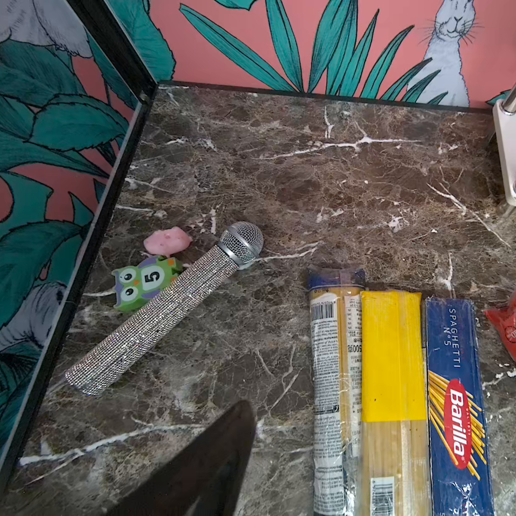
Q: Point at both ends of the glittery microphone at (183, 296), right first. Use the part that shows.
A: (258, 228) and (79, 389)
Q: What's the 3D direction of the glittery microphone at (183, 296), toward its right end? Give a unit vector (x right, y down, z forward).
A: x=0.72, y=-0.70, z=0.04
